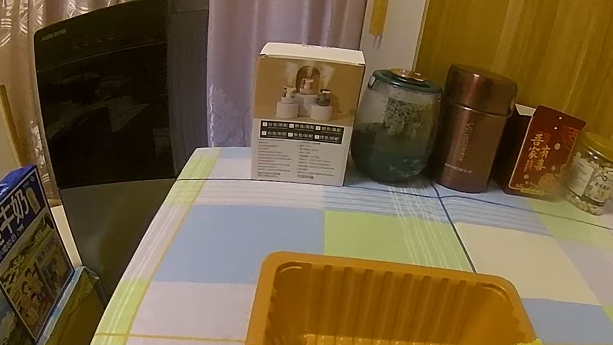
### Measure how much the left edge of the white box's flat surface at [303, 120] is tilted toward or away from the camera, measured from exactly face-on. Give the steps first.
Normal (right, down, forward): [-0.05, 0.42, -0.91]
Result: away from the camera by 4 degrees

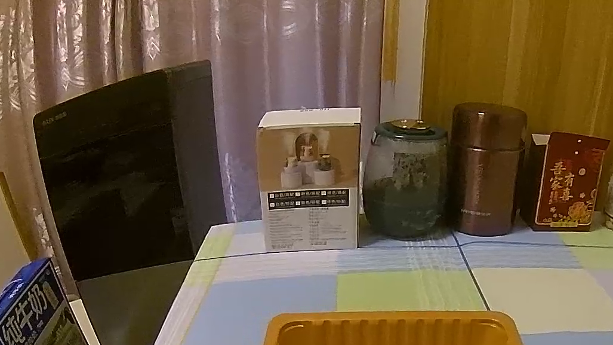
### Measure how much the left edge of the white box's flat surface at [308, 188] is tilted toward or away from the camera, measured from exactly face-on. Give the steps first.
Normal (right, down, forward): [-0.10, 0.28, -0.95]
Result: away from the camera by 6 degrees

